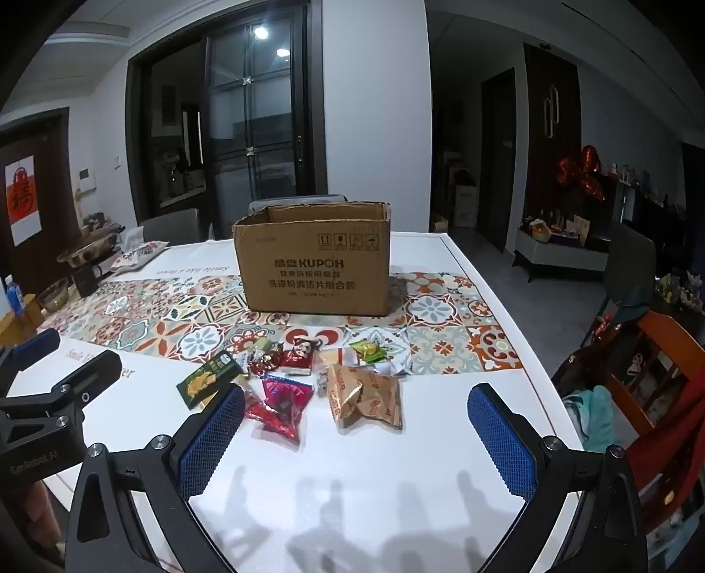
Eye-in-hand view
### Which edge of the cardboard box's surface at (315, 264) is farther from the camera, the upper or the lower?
Lower.

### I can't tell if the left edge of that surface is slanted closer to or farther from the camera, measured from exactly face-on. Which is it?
Farther.

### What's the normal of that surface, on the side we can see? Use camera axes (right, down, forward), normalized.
(-0.11, 0.49, -0.87)

